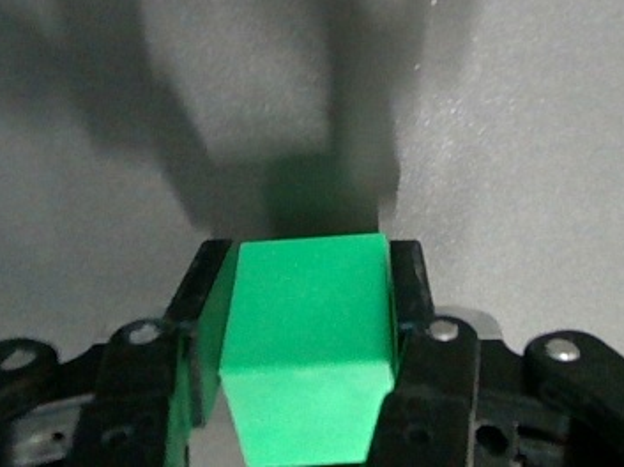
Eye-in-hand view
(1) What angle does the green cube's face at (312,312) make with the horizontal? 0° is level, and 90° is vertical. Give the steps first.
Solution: Normal (right, down, forward): (-0.05, -0.65, -0.76)
Up: (0.00, 0.71, -0.71)
Result: 86°
